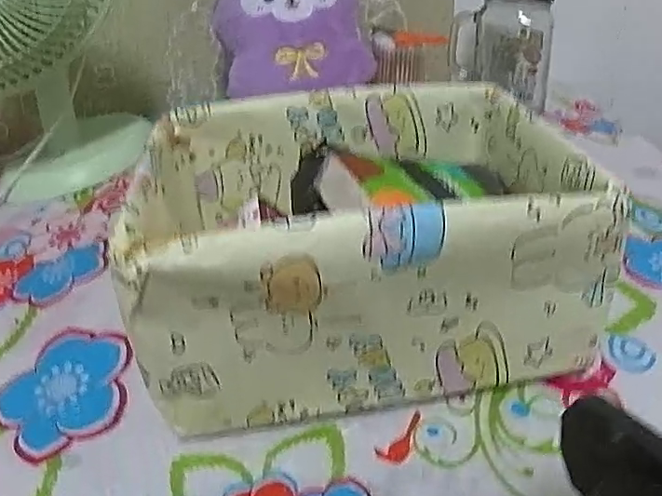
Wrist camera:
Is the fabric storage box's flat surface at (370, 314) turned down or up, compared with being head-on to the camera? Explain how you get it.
Normal (right, down, forward): x=0.16, y=0.55, z=-0.82
Result: Down.
